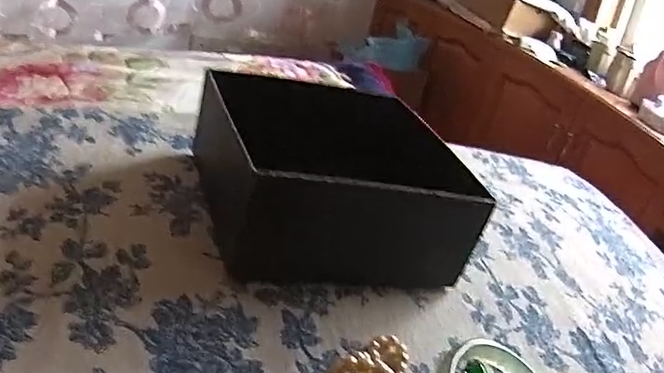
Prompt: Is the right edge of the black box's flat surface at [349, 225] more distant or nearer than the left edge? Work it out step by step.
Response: Normal (right, down, forward): [0.31, 0.52, -0.79]
Result: more distant

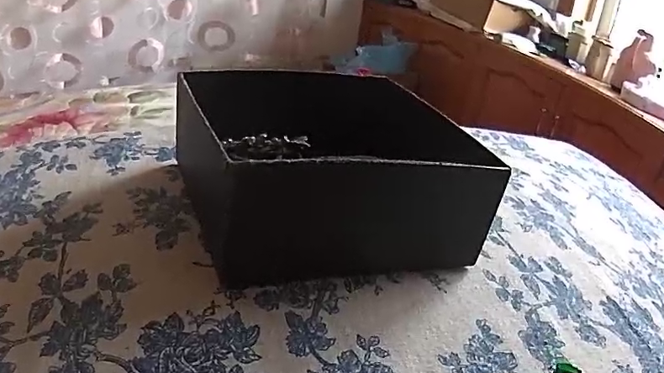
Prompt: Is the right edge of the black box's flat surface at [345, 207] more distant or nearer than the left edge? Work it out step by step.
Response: Normal (right, down, forward): [0.36, 0.48, -0.80]
Result: more distant

